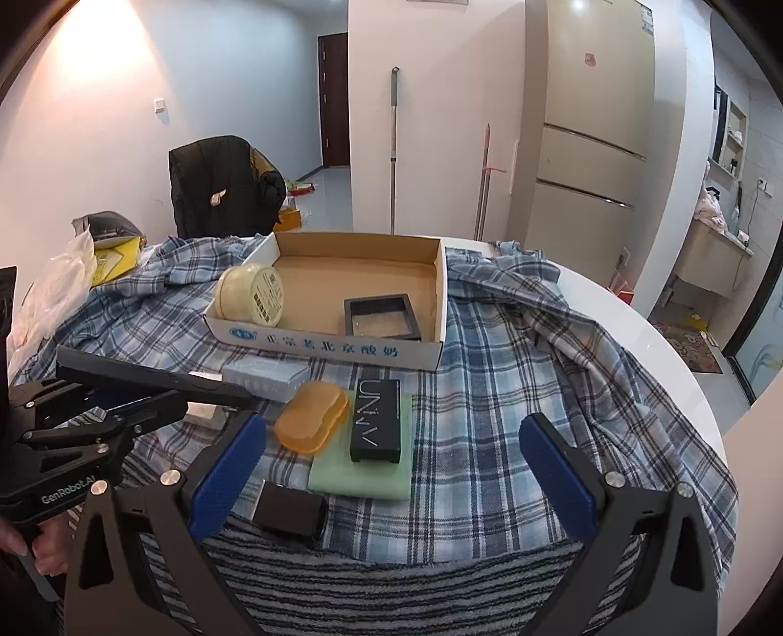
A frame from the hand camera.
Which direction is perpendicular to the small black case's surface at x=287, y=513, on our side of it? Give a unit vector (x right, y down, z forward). [0.03, -0.76, -0.64]
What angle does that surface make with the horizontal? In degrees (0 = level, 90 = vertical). 2°
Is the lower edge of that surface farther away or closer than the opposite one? closer
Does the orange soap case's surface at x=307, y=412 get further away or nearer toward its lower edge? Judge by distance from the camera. nearer
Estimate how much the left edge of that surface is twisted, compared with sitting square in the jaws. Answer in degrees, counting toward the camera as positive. -10
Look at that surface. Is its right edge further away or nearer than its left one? nearer
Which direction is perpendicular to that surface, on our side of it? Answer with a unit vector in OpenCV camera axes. [-0.17, -0.76, -0.63]
